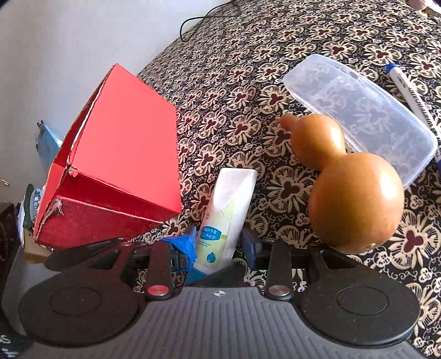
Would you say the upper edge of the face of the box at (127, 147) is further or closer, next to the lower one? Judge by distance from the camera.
further

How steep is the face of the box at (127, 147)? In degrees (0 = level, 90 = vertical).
89°

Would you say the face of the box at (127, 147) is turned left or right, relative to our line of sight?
right

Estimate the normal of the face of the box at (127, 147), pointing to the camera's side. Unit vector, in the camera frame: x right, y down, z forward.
(0.80, -0.42, -0.42)

